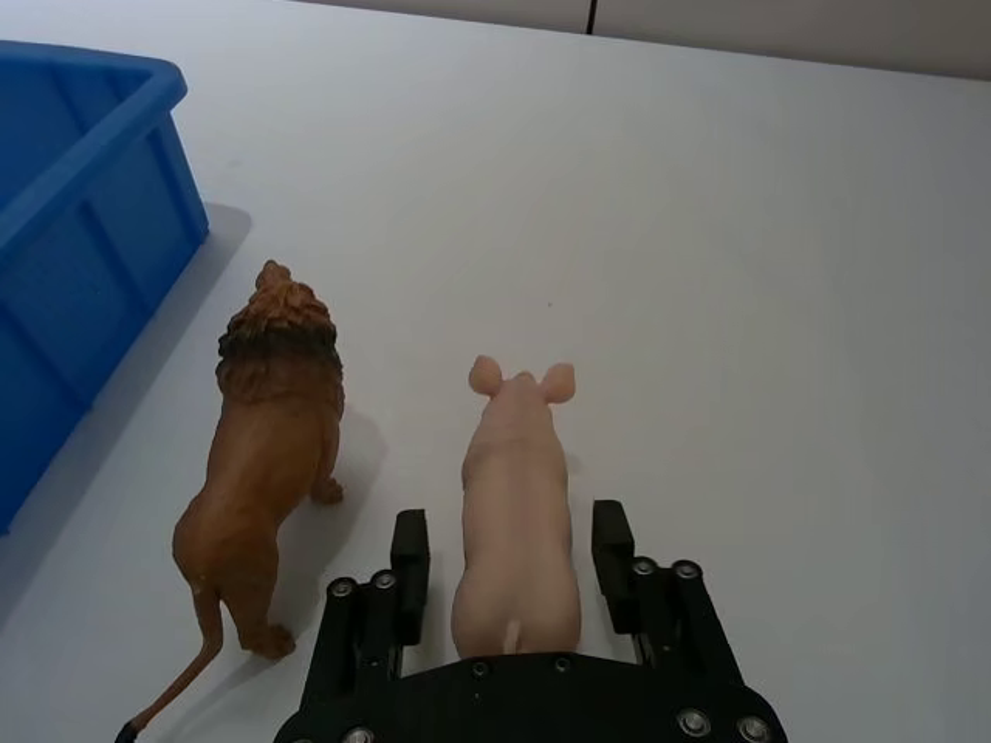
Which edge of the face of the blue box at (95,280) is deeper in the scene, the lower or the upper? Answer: Lower.
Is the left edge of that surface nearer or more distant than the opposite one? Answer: Nearer.
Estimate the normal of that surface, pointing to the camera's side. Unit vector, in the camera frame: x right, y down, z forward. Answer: (0.99, 0.16, 0.02)
